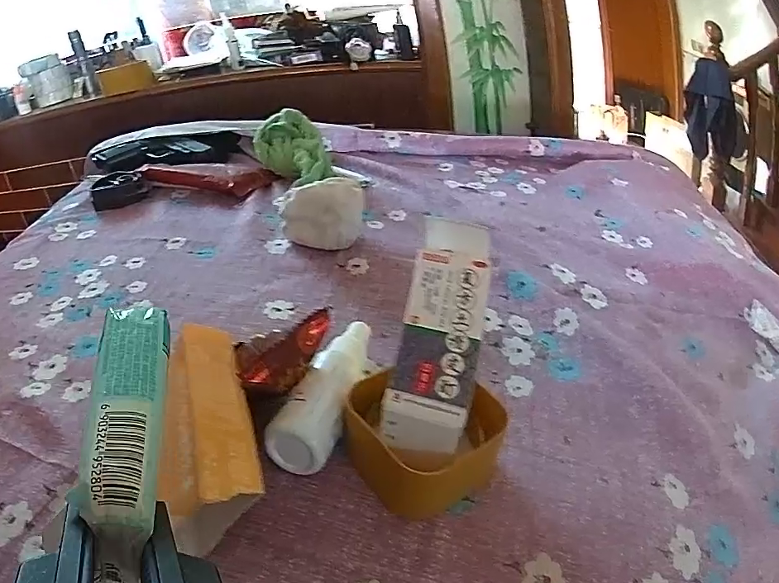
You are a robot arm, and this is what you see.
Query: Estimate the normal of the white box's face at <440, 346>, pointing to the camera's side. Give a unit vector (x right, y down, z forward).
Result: [-0.08, -0.48, -0.88]
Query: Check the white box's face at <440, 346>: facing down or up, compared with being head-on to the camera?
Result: Up
